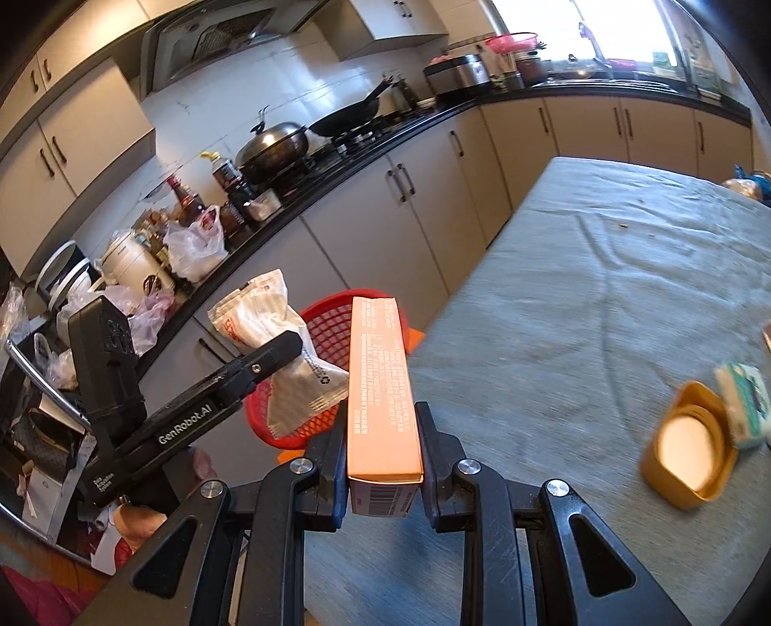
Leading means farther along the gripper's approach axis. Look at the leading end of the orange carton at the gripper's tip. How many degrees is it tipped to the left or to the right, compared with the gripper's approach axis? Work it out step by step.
Ends: upper x=374, y=296; lower x=389, y=517
Axis, lower to upper (right, down, forward): [-0.06, -0.55, 0.83]
Fingers: [-0.02, -0.19, 0.98]
Result: 3° to the left
